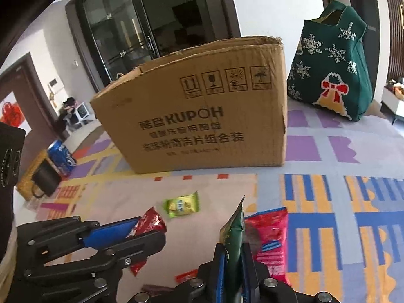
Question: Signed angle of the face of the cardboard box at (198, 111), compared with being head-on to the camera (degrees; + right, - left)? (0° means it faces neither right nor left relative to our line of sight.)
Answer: -17

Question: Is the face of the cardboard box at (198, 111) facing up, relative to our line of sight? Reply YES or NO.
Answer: NO

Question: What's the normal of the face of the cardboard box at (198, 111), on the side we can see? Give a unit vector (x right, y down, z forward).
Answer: x=-0.22, y=0.67, z=-0.71

